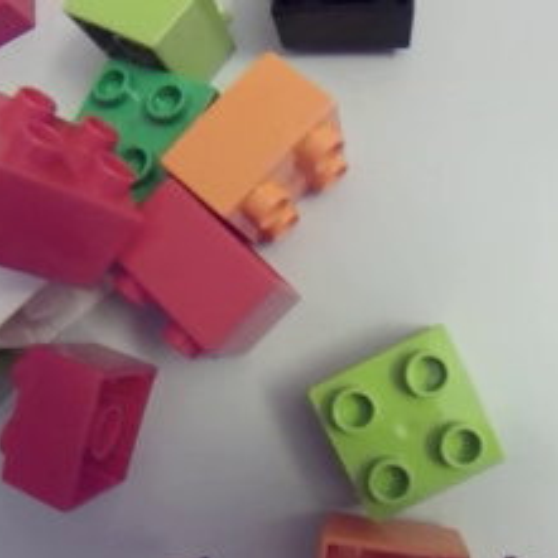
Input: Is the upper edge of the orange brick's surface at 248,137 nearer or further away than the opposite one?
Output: further away
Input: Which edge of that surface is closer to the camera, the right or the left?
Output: right
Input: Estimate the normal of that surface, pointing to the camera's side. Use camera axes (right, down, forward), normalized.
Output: [-0.14, -0.10, -0.98]
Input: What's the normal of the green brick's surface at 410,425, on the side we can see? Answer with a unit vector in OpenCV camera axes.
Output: [-0.16, -0.10, -0.98]
